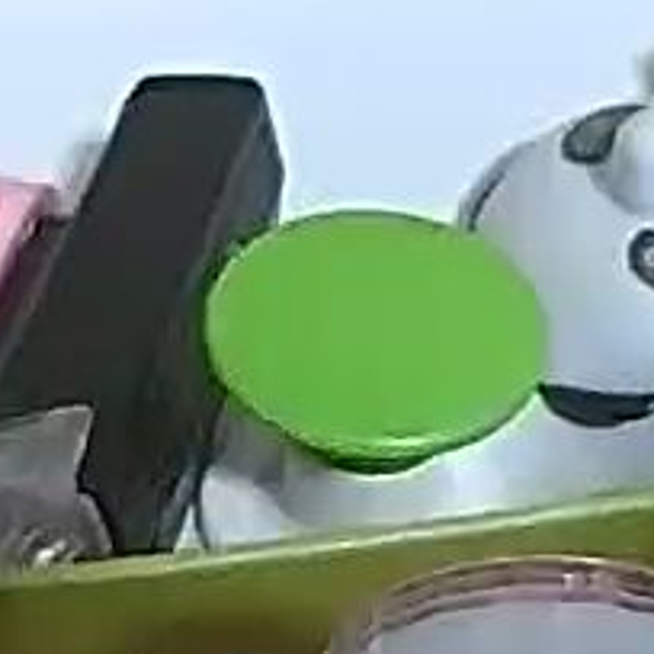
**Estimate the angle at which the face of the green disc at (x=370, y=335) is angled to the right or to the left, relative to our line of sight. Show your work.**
Normal (right, down, forward): x=0.07, y=-0.69, z=-0.72
Result: to the right by 7°

